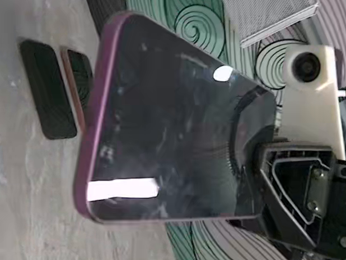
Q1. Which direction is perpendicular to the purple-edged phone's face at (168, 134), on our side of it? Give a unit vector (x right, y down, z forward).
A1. [0.80, 0.11, -0.59]

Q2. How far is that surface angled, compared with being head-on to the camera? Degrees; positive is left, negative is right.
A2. -53

